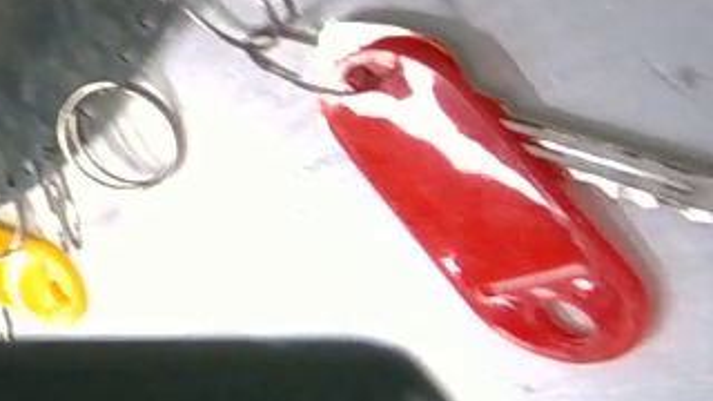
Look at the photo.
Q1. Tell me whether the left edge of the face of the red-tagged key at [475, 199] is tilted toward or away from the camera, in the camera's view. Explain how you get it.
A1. Normal (right, down, forward): x=-0.52, y=0.38, z=-0.76
Result: Away from the camera.

